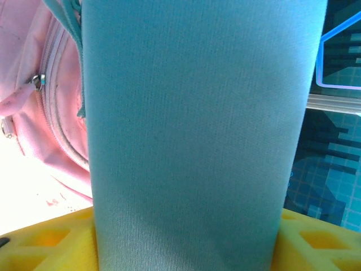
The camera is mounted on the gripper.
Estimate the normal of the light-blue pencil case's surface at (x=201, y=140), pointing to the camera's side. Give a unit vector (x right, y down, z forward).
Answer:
[0.01, 0.22, -0.98]
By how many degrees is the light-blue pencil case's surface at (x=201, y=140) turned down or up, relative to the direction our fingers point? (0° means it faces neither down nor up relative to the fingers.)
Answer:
15 degrees up
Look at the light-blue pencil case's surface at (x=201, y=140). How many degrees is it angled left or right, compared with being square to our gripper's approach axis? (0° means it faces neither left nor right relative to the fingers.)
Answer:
2 degrees right
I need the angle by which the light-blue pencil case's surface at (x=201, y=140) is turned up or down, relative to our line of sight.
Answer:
14 degrees down
